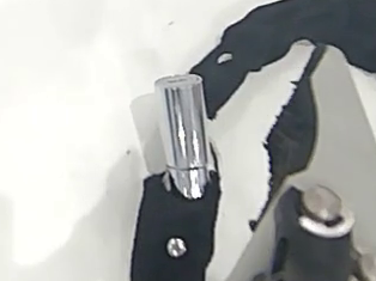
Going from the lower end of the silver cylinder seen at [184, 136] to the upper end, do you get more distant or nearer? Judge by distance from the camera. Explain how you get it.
Ends: upper [178, 75]; lower [190, 199]
Axis, lower to upper (right, down, forward): [-0.07, -0.96, -0.26]
Result: Nearer.
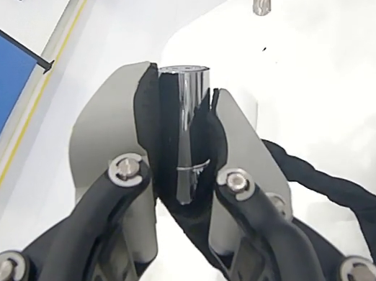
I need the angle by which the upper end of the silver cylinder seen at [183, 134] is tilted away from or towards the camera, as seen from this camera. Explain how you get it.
Ends: upper [186, 65]; lower [179, 205]
Axis, lower to upper (right, down, forward): [0.05, -0.99, -0.10]
Result: 5 degrees towards the camera.
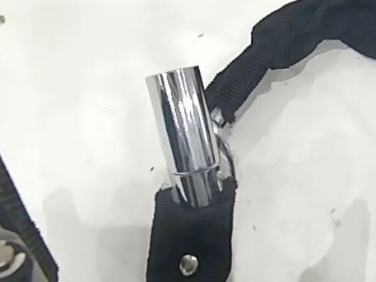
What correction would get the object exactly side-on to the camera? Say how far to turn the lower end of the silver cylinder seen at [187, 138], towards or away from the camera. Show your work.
Ends: lower [203, 206]; upper [171, 70]
Axis, upper to lower (right, down, forward): [0.23, 0.97, 0.05]
Result: Turn it 3 degrees towards the camera.
